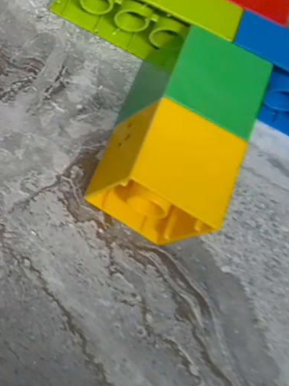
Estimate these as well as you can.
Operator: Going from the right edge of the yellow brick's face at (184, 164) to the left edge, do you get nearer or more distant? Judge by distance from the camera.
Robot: Nearer
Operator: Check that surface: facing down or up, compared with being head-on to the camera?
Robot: Up
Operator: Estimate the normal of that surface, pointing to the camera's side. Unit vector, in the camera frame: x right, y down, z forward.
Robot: [0.52, -0.29, -0.80]
